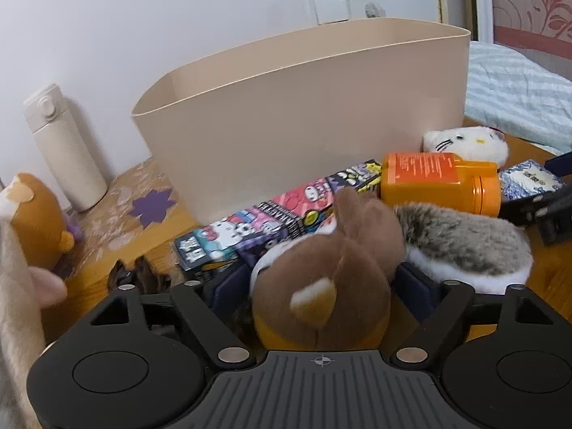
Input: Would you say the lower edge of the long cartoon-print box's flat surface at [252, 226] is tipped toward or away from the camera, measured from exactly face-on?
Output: toward the camera
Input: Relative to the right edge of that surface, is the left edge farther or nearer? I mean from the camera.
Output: farther
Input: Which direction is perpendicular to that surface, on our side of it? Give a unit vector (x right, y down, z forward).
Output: [-0.12, -0.78, -0.61]
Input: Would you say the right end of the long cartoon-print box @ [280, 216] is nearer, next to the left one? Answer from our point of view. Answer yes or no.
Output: no
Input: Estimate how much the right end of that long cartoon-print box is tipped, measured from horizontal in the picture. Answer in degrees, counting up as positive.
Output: 28
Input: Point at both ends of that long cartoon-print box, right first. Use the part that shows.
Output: [379, 163] and [181, 269]
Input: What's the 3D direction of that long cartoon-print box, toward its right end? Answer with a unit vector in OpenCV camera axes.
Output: [0.82, -0.44, 0.37]
